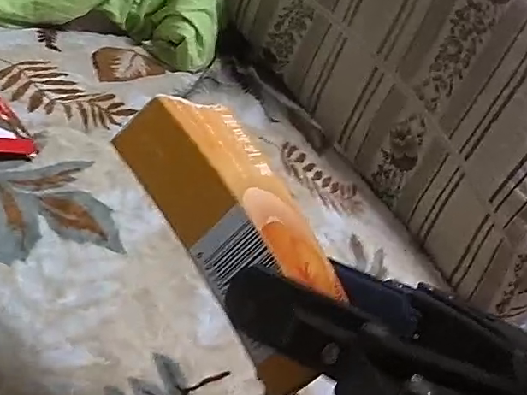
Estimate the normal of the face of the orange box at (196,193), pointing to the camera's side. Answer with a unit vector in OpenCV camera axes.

x=-0.22, y=-0.12, z=-0.97

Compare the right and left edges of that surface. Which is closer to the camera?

Right

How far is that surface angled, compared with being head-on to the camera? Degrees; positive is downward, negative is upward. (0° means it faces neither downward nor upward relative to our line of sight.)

-8

